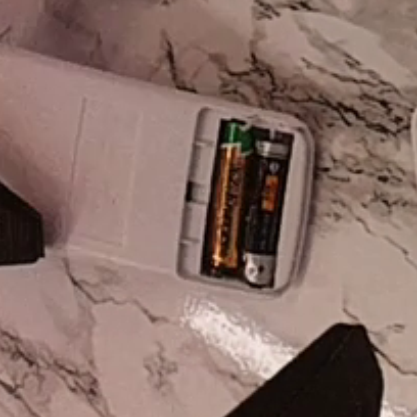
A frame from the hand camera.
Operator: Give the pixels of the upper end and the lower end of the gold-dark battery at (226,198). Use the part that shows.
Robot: (236,120) and (220,277)
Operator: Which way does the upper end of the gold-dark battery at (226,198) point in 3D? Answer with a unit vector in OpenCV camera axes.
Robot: x=0.12, y=-0.98, z=-0.17
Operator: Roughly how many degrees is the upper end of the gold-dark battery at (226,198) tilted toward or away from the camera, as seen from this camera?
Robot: toward the camera by 9 deg
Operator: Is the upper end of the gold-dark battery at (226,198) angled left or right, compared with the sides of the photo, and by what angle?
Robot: right by 6 deg
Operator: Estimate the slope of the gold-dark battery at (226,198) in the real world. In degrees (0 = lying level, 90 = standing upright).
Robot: 4 deg
